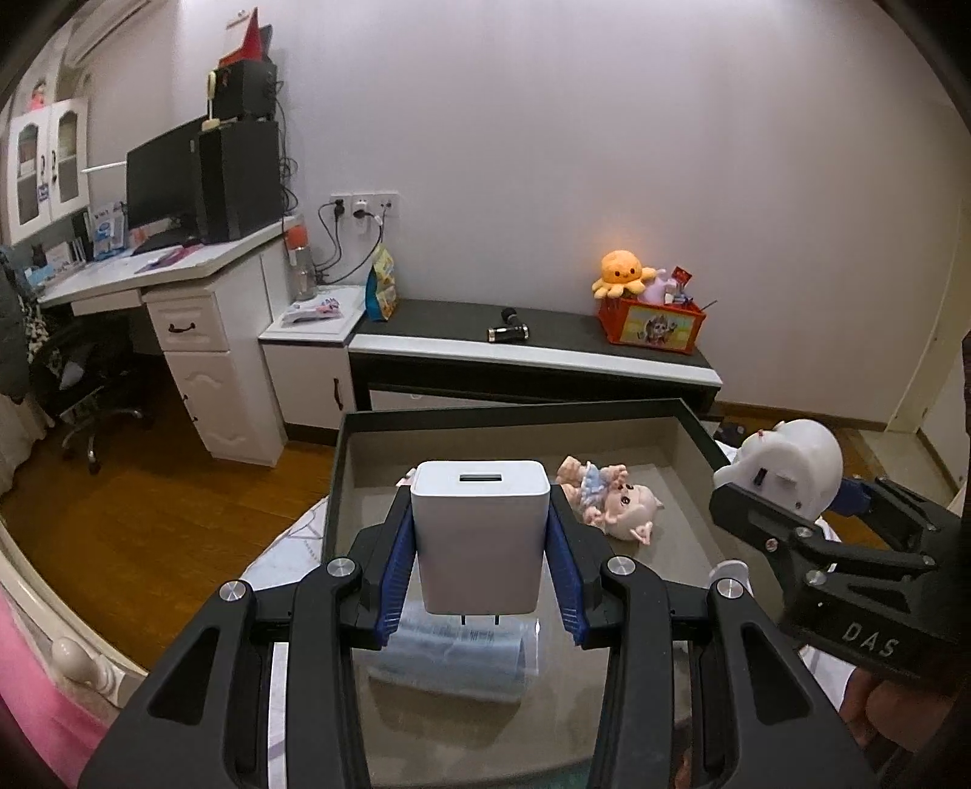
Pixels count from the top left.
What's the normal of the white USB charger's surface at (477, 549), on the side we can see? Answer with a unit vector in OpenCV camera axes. x=0.02, y=0.25, z=-0.97
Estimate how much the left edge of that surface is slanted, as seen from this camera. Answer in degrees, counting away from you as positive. 0
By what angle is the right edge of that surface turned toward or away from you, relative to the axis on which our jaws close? Toward by 1°.
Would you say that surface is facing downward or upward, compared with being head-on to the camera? Down.
